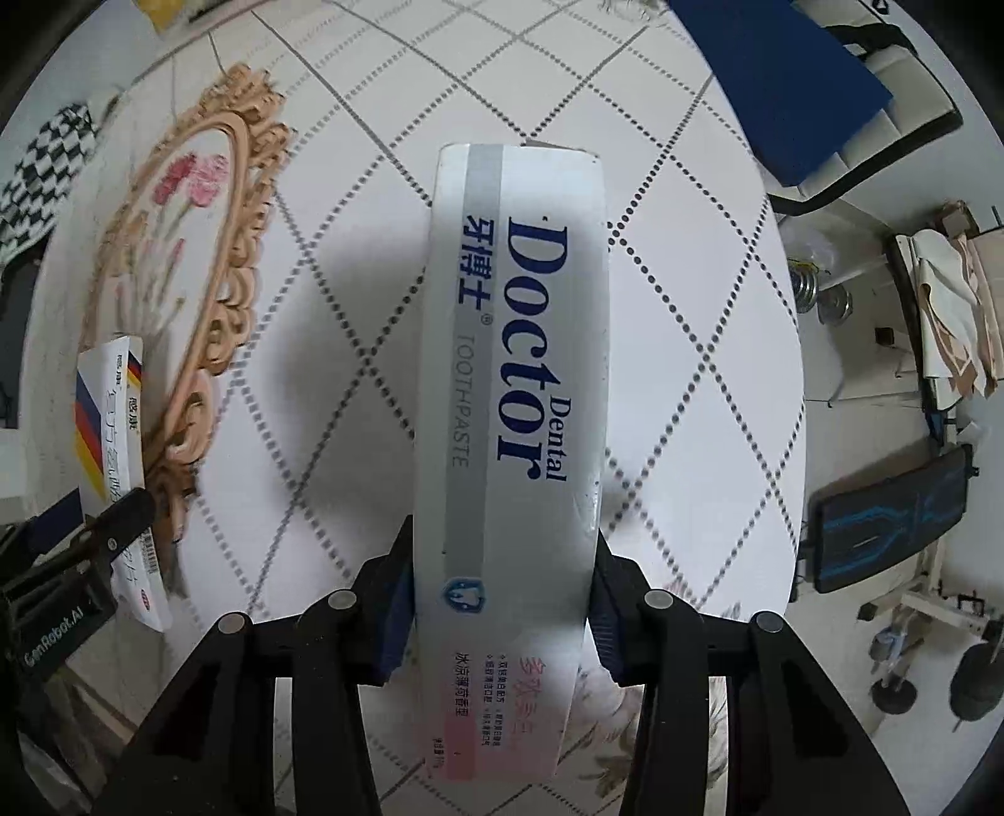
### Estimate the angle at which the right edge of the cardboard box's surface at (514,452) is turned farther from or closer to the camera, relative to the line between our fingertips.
0°

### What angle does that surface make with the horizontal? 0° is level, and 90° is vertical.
4°

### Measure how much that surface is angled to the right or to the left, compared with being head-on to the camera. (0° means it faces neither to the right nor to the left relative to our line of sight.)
right by 3°

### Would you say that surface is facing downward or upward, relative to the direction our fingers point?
up

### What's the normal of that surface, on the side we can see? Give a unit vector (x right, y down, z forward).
[0.02, 0.00, -1.00]

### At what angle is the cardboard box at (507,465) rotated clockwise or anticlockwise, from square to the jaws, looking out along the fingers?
clockwise by 3°

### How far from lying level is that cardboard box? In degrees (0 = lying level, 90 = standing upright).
3°

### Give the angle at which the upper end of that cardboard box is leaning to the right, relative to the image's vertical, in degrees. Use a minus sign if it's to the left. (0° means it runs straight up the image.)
3

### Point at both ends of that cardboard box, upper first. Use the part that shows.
(522,145) and (485,782)

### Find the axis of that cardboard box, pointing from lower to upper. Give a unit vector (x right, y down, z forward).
[0.05, -1.00, 0.00]

